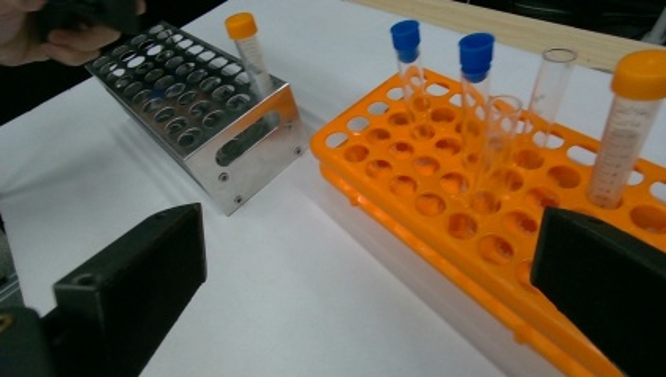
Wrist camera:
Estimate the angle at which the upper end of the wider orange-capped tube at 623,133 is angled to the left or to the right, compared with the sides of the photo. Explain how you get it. Ends: upper 646,49; lower 603,207
Result: 15 degrees right
